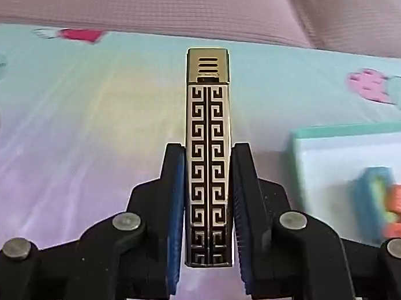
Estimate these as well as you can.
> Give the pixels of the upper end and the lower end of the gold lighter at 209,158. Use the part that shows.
208,48 and 209,266
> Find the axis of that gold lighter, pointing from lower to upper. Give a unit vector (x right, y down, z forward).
[0.00, -0.95, 0.31]
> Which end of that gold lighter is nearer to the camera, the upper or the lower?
Lower.
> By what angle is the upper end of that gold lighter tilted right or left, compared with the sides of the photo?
0°.
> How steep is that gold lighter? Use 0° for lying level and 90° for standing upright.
18°.
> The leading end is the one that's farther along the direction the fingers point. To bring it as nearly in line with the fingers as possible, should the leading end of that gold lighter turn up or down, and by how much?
Turn it down by 43°.
